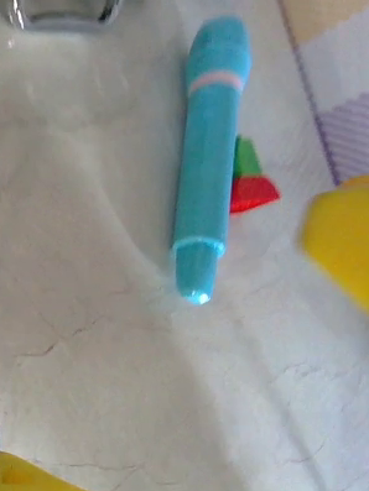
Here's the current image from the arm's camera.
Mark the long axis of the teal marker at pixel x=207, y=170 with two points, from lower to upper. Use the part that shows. x=191, y=303 and x=224, y=17
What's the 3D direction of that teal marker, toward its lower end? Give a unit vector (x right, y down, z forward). [-0.09, 0.88, -0.47]
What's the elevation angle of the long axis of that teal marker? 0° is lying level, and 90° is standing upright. 4°
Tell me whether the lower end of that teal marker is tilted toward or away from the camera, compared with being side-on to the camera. Toward the camera
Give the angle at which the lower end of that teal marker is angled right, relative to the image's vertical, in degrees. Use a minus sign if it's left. -7
